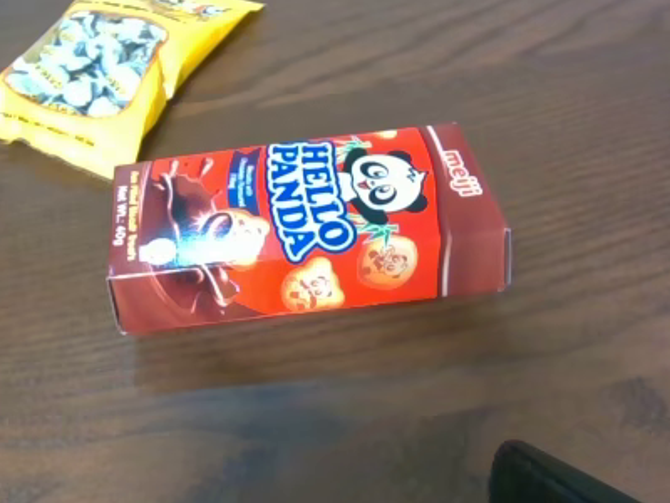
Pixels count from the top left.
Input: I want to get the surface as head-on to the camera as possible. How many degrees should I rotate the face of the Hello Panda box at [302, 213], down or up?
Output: turn it 41° down
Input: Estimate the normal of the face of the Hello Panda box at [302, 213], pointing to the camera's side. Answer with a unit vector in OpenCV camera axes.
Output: x=0.06, y=-0.60, z=-0.79
